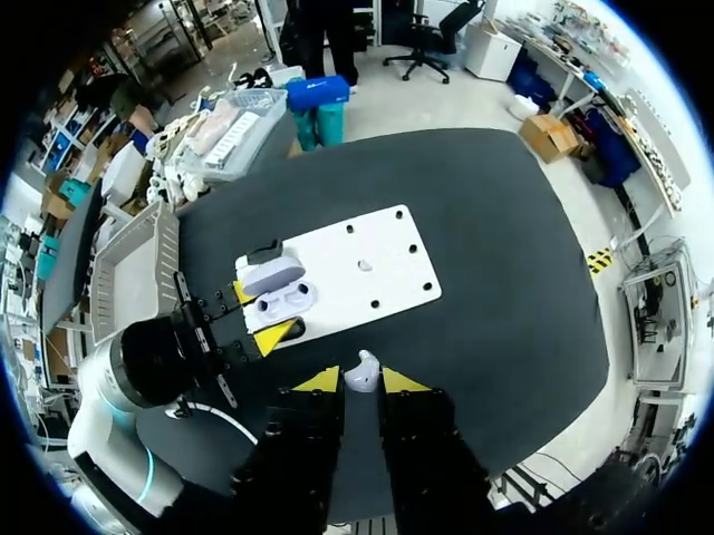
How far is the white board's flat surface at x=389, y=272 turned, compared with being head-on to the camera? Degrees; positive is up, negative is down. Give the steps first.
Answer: Normal (right, down, forward): [-0.06, -0.27, -0.96]
Result: 14
